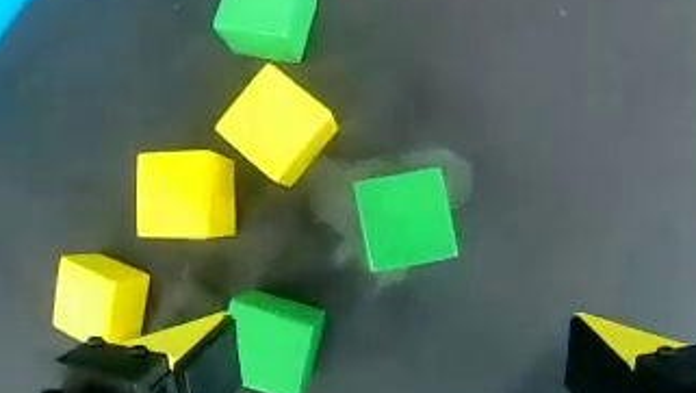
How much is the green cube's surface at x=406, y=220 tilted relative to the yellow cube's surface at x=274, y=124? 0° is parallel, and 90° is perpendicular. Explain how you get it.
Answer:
Normal (right, down, forward): [-0.10, -0.04, -0.99]
Other normal: [-0.09, 0.02, -1.00]
Result: 4°
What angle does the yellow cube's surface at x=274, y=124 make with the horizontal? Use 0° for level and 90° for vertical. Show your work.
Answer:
Normal (right, down, forward): [-0.09, 0.02, -1.00]
Up: [-0.12, -0.06, -0.99]
Result: 5°
